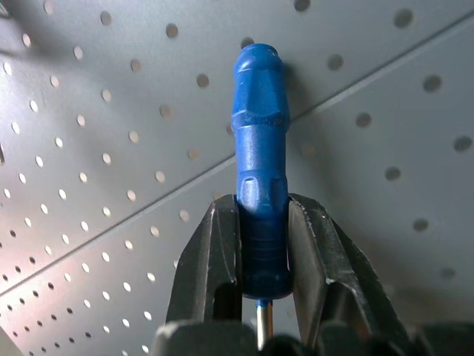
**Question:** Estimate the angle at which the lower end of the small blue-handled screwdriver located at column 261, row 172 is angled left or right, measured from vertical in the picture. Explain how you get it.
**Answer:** Ends: lower column 264, row 300; upper column 256, row 43
Result: 2 degrees right

